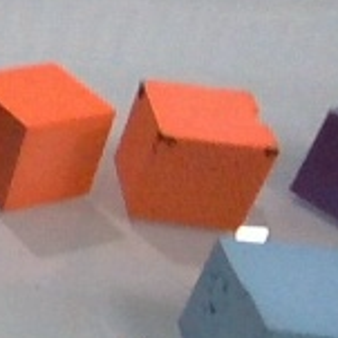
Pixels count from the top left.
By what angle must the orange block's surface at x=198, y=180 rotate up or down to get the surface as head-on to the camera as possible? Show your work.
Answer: Normal (right, down, forward): [0.15, 0.59, -0.79]
Result: Turn it 37 deg up
